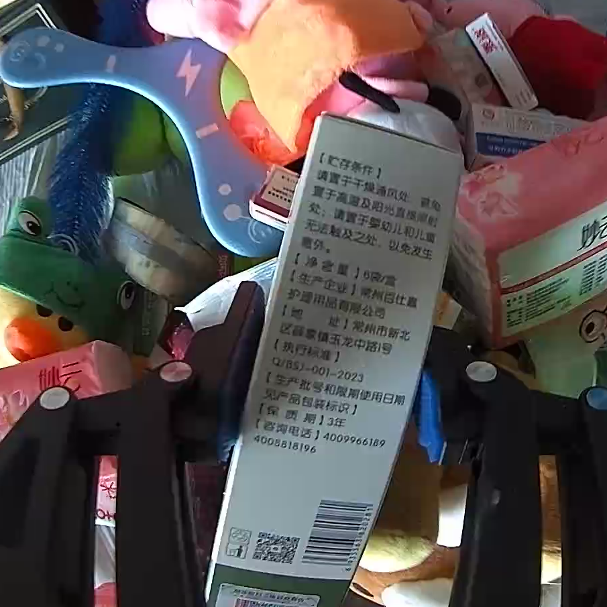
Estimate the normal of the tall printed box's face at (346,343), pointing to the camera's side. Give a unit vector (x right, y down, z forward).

(0.07, 0.11, -0.99)

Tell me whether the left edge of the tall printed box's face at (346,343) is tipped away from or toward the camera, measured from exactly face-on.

toward the camera

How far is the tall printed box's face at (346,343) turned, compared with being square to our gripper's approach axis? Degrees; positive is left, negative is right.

-7

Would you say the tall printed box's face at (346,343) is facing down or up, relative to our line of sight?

down

